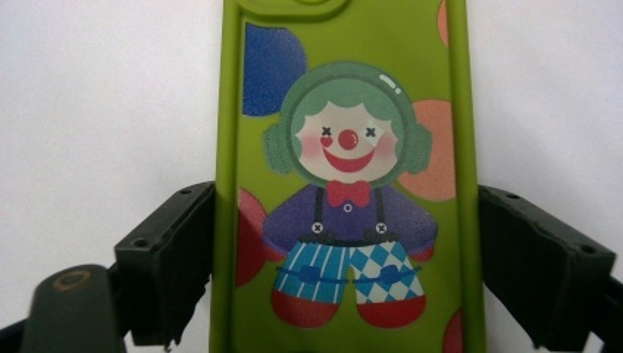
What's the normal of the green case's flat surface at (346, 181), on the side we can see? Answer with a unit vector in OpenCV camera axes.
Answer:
(-0.01, -0.13, -0.99)
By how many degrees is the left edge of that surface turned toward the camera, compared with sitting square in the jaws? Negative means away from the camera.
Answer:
-1
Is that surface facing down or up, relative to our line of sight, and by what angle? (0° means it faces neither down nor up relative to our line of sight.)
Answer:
Up by 7°.
